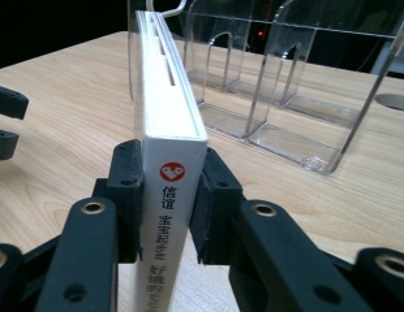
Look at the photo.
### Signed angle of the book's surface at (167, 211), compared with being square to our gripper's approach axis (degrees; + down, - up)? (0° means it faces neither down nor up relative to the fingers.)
13

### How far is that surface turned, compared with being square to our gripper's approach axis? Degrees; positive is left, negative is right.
-1

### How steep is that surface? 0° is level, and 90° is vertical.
84 deg.

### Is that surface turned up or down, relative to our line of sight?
Down.

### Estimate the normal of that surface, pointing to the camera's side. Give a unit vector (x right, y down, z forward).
x=0.20, y=0.51, z=-0.84

